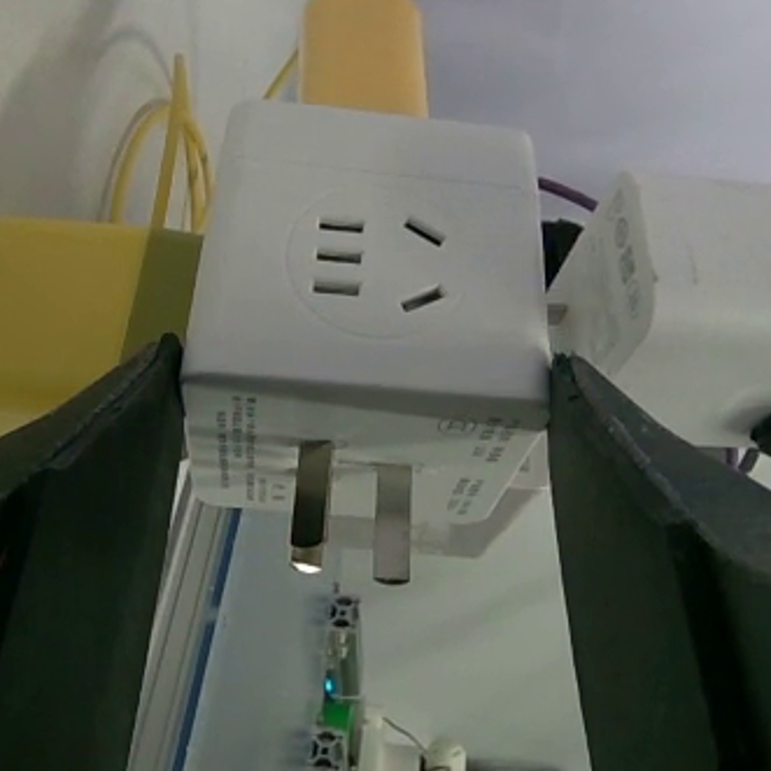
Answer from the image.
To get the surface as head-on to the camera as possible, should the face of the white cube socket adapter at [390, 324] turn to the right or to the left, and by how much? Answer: turn it left by 7 degrees
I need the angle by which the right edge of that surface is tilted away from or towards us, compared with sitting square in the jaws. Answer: away by 7 degrees
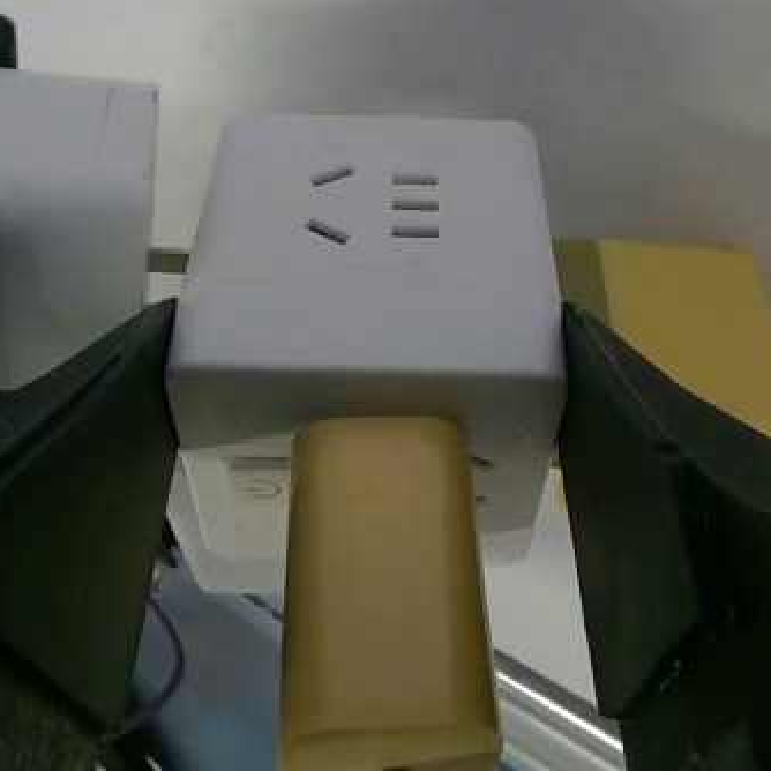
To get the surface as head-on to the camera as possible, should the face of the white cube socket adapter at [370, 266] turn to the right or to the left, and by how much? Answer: turn it left by 1 degree
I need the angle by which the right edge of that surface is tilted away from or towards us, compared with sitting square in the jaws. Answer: away by 3 degrees
